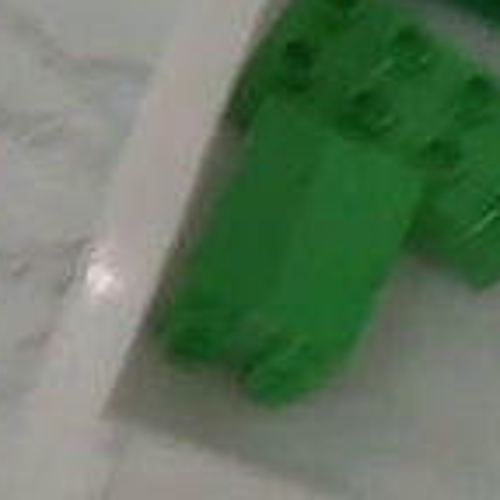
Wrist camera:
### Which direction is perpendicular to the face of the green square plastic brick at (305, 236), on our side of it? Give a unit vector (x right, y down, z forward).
(0.24, -0.30, -0.92)

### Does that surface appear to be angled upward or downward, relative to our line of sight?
up

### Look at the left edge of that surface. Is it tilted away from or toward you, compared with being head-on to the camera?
toward

